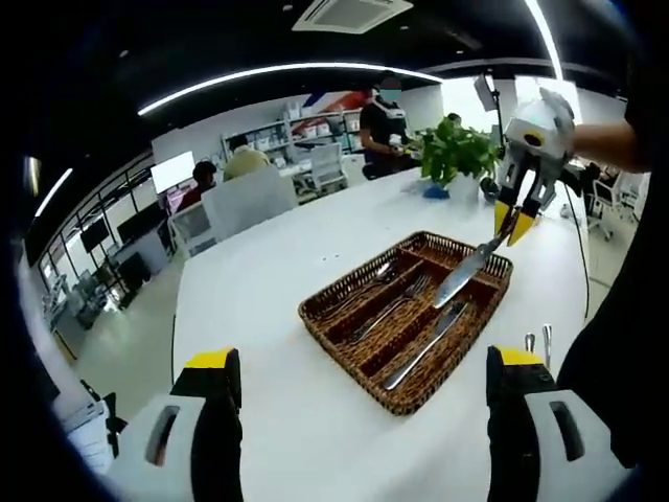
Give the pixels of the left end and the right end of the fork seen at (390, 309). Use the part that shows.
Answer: (350, 341) and (428, 276)
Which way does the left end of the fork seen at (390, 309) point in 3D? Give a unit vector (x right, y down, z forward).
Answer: x=-0.80, y=0.45, z=-0.39
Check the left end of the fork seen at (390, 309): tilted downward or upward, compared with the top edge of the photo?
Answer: Down.
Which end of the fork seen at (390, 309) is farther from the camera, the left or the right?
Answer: Right.
